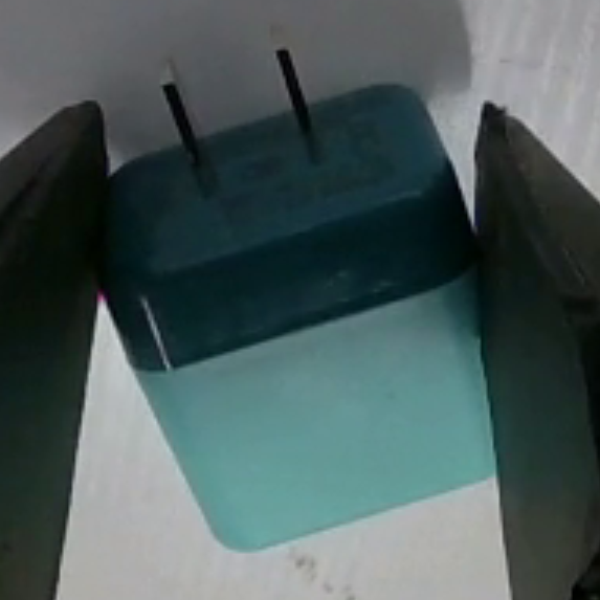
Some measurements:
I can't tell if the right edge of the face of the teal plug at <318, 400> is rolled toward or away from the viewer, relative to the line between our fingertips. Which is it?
Away.
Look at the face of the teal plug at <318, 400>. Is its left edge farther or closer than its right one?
Closer.
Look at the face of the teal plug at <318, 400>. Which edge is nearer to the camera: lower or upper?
Upper.
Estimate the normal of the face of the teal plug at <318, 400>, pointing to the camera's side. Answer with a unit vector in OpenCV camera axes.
x=0.15, y=0.64, z=-0.75
